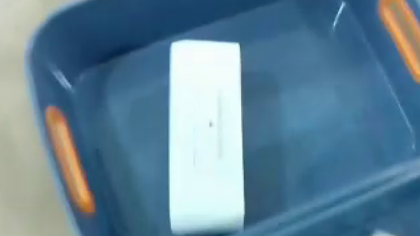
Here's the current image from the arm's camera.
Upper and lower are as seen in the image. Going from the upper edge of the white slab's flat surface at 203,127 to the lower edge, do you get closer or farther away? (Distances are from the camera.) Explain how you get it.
Normal (right, down, forward): (-0.03, -0.34, -0.94)
Result: Closer
